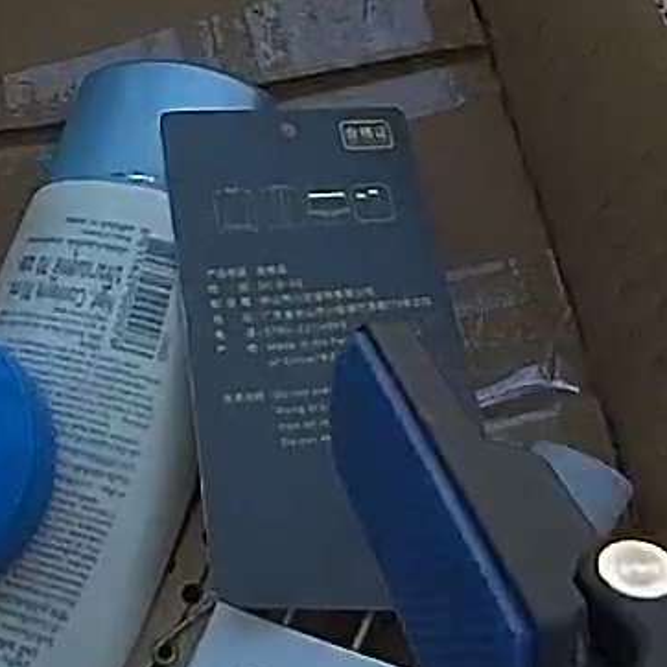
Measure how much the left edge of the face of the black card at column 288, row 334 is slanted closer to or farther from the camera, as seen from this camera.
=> closer to the camera by 13°
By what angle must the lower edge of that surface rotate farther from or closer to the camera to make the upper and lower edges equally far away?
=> turn it farther from the camera by 24°
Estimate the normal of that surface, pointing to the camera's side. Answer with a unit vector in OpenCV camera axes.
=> [0.24, -0.40, -0.88]
